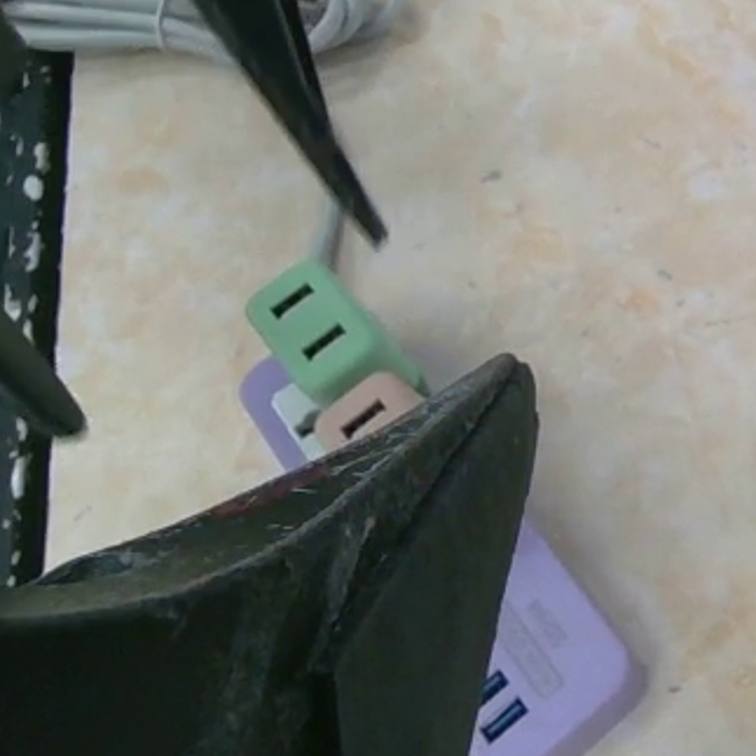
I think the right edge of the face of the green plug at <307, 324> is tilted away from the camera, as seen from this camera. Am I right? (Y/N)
N
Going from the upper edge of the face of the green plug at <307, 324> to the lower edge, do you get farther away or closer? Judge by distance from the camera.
closer
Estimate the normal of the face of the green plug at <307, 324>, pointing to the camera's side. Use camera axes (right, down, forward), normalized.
x=-0.37, y=-0.38, z=-0.85
